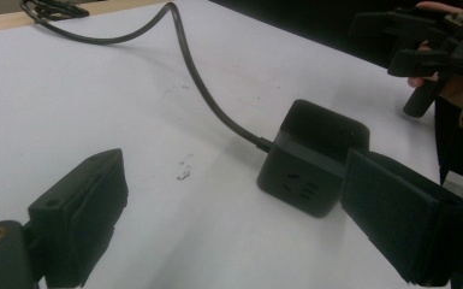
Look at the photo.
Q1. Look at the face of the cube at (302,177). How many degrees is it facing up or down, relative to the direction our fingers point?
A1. down by 19°

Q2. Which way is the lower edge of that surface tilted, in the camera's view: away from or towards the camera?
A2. away

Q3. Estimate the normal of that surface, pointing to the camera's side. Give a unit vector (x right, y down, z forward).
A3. [-0.40, 0.53, -0.75]

